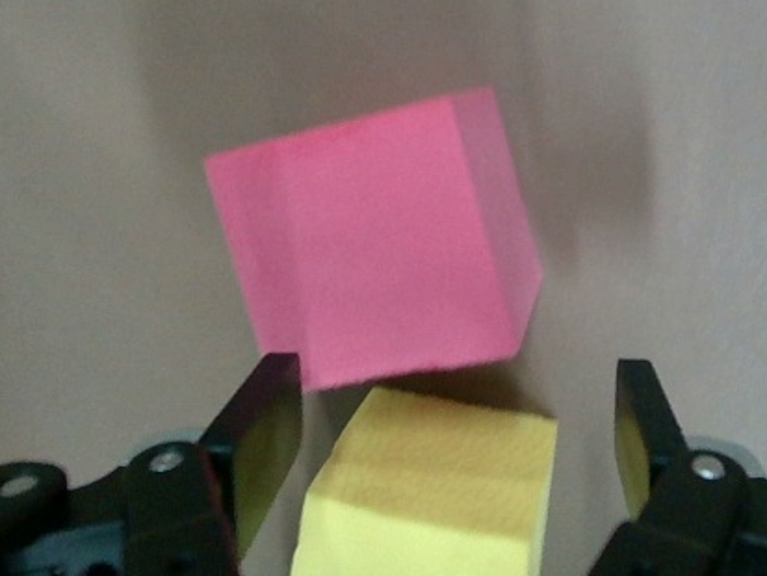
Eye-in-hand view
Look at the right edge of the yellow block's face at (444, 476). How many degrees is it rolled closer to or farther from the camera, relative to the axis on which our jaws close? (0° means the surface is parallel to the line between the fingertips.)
farther from the camera by 8 degrees
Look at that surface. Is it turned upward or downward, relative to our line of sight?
upward
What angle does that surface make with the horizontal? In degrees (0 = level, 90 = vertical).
89 degrees
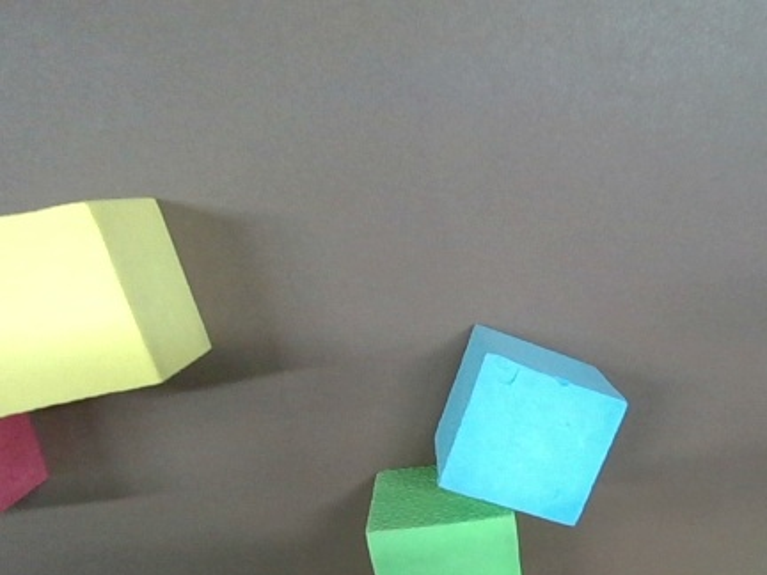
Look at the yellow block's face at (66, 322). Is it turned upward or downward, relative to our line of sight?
downward
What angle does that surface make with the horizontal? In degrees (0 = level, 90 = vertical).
2 degrees
